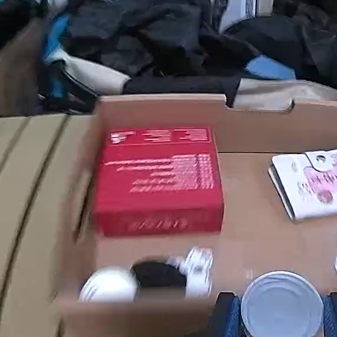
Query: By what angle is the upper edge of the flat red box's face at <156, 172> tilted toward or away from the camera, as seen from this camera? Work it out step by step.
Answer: Normal (right, down, forward): (-0.03, -0.72, -0.69)
Result: 46° away.
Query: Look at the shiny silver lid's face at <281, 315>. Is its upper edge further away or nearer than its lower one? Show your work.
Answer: Normal (right, down, forward): (-0.18, -0.54, -0.82)
Result: Further away.
